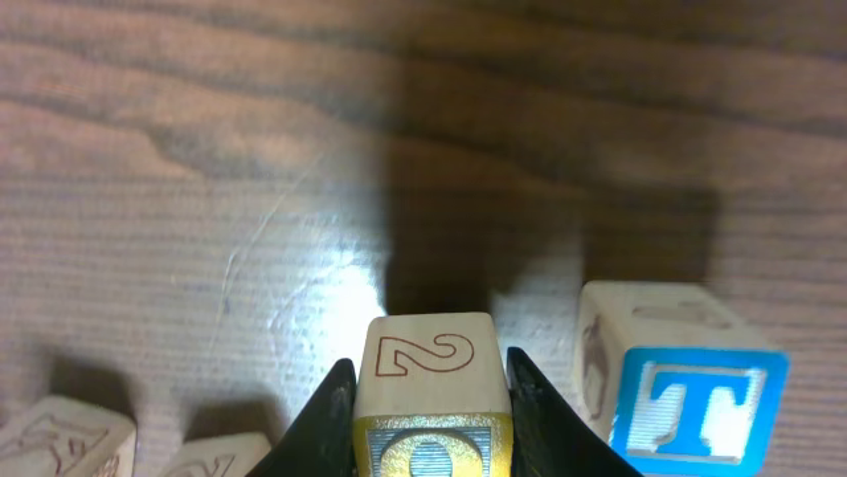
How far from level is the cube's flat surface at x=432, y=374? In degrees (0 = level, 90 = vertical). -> 75°
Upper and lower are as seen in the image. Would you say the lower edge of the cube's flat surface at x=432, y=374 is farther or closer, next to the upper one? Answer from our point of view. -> closer
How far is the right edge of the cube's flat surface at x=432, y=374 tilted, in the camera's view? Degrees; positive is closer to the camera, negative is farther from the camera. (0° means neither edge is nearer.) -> 1
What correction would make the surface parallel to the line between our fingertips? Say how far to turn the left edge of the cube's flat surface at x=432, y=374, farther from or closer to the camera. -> turn it closer to the camera by 2°
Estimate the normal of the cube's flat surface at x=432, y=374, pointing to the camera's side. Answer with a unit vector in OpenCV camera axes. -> x=-0.03, y=-0.85, z=-0.52
